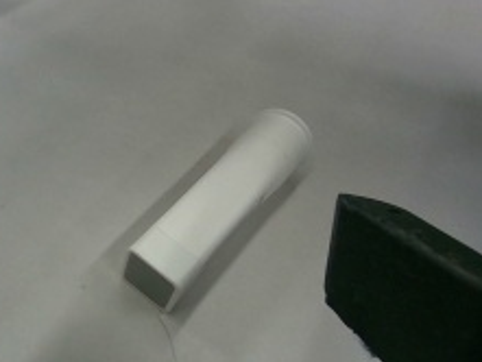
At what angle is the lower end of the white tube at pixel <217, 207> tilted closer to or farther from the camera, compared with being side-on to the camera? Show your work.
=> Ends: lower <139, 291>; upper <300, 119>
Axis, upper to lower (right, down, forward): (-0.49, 0.54, -0.68)
Result: closer to the camera by 42°
